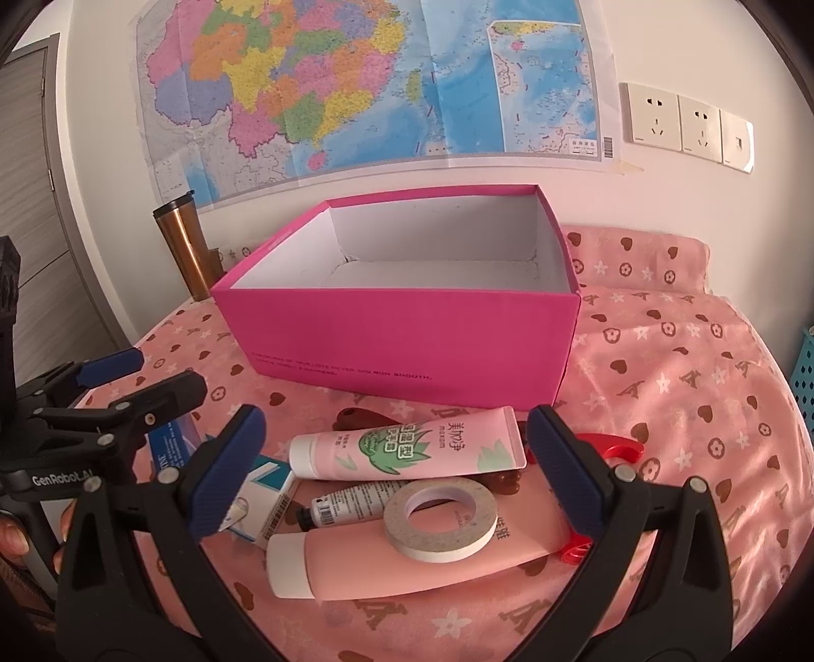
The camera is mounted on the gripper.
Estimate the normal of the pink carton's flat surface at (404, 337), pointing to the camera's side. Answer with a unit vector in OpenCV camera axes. x=-0.27, y=0.64, z=-0.72
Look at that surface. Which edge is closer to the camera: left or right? the right edge
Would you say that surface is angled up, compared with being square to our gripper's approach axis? nope
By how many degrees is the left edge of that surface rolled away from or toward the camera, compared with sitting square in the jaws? 17° away from the camera
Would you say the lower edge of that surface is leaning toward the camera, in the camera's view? nope
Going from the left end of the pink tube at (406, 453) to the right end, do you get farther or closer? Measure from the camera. closer
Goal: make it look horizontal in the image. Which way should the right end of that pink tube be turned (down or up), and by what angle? turn it 6° down
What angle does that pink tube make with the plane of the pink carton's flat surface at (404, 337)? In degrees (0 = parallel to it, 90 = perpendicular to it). 17°
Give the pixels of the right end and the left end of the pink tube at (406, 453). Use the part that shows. (522, 434) and (289, 459)
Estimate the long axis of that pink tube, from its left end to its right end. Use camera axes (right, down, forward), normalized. x=0.98, y=-0.16, z=-0.11
